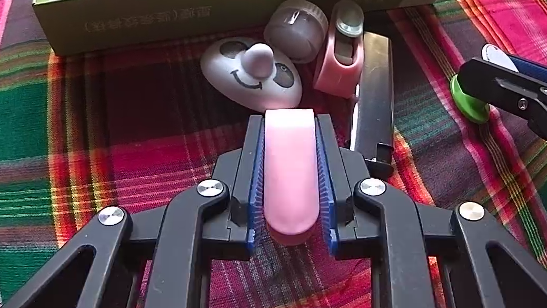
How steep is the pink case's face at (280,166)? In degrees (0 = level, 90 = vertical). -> 12 degrees
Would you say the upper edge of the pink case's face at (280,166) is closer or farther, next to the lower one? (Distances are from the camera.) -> farther
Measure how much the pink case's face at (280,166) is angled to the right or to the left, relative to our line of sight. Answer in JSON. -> {"direction": "left", "degrees": 1}
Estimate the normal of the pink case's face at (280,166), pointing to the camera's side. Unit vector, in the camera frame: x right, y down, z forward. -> x=-0.04, y=-0.39, z=-0.92
